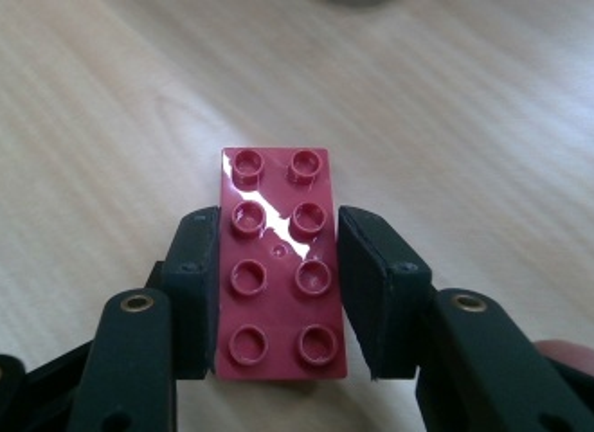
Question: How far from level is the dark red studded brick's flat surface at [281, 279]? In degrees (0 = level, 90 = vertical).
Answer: 2°

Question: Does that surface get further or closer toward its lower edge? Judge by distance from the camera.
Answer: closer

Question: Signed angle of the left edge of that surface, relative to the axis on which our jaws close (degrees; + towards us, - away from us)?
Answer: 0

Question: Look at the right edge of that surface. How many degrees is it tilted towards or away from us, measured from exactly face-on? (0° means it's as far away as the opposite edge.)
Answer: away by 6°

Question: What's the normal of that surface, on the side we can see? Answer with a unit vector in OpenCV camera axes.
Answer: [0.13, -0.38, -0.91]

